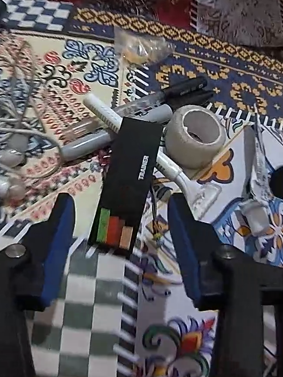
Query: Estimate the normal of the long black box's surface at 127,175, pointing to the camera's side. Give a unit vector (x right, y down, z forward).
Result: [0.00, -0.13, -0.99]
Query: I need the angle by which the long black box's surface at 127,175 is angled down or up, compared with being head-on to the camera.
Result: 10° up.
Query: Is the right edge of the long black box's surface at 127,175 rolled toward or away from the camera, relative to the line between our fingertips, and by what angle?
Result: 5° toward.
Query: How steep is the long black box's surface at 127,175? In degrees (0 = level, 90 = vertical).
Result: 22°.
